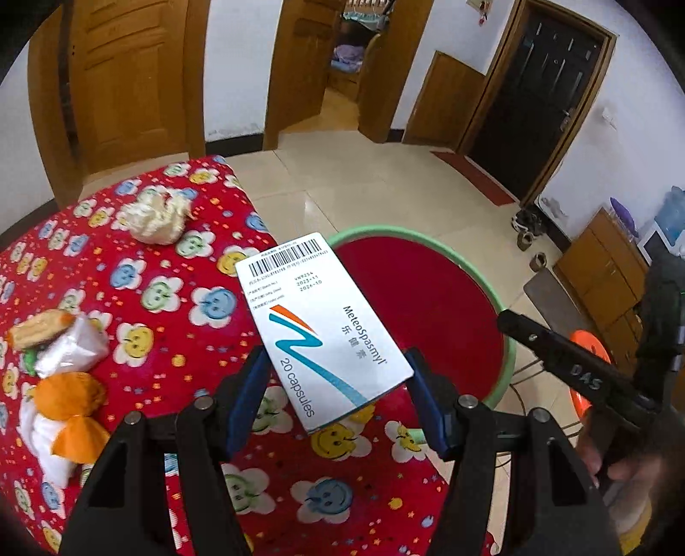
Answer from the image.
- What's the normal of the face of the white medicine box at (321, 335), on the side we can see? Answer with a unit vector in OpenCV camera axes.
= [0.08, -0.55, -0.83]
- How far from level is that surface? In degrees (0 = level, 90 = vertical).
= 9°
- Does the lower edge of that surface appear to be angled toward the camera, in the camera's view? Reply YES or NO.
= YES
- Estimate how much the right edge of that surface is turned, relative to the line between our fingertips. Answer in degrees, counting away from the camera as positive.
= 3
